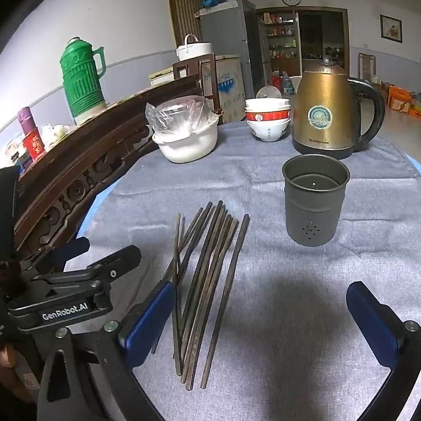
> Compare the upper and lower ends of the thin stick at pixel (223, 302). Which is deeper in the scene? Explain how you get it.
Ends: upper (247, 213); lower (202, 388)
Axis, lower to upper (right, down, forward): [0.31, -0.69, 0.65]
Result: the upper end
